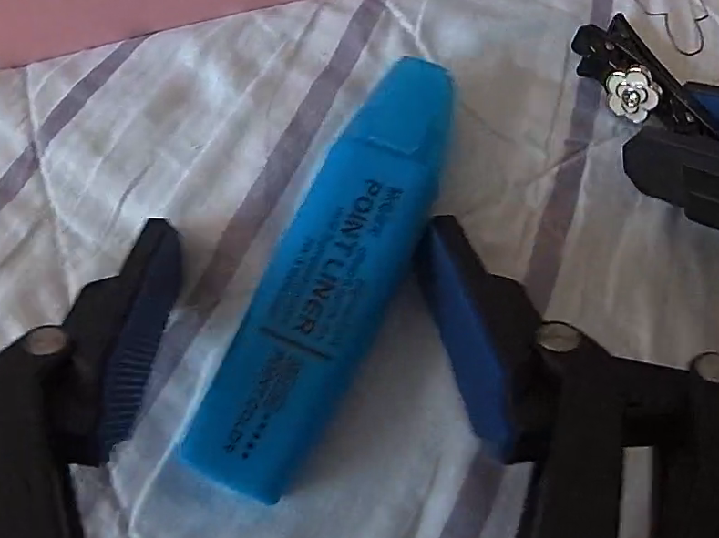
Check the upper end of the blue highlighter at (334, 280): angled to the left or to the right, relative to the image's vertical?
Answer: to the right
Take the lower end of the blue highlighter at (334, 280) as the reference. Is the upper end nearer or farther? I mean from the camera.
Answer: farther
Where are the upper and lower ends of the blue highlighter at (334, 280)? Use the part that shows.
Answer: (436, 64) and (219, 486)
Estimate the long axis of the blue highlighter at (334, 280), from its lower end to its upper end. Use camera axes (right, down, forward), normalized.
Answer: x=0.42, y=-0.88, z=0.23
